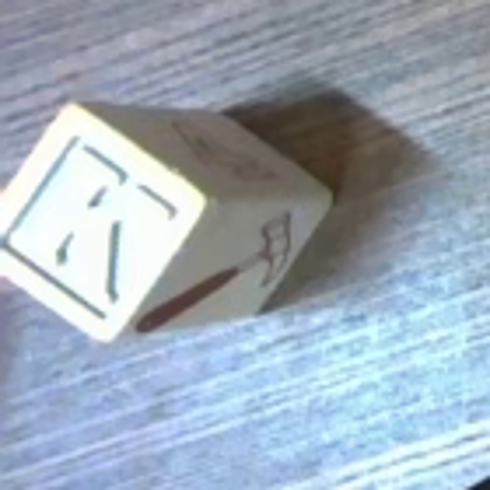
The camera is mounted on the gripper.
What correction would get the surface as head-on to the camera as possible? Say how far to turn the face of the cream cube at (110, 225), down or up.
turn it up by 3°

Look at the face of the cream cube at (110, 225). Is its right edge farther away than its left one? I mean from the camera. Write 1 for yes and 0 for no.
0

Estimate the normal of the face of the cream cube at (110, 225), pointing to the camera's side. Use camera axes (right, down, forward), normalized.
[-0.59, 0.06, -0.80]

